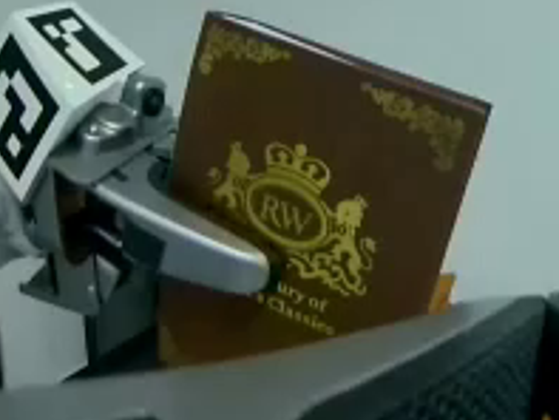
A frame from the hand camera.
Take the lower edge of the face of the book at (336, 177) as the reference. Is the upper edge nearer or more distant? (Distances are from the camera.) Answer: nearer
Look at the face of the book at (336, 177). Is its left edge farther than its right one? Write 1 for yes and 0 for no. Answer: 1
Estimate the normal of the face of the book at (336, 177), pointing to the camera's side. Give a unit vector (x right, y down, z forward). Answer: [-0.52, 0.30, -0.80]
